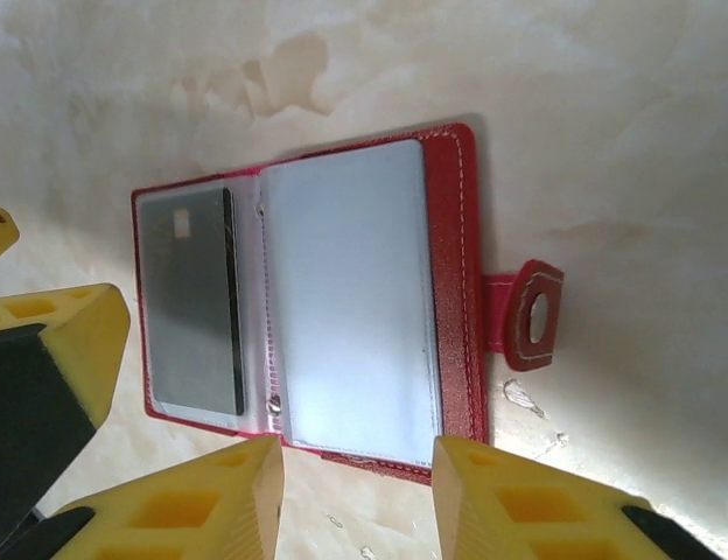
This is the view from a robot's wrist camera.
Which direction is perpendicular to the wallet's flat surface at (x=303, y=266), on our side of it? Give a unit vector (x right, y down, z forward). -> [-0.51, 0.11, -0.86]
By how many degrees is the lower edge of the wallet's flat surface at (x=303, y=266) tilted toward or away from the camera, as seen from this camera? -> away from the camera by 6 deg
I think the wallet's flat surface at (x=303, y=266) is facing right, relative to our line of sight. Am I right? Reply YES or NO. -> NO
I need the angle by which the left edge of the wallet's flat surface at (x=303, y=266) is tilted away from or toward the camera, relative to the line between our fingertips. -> away from the camera by 32 deg
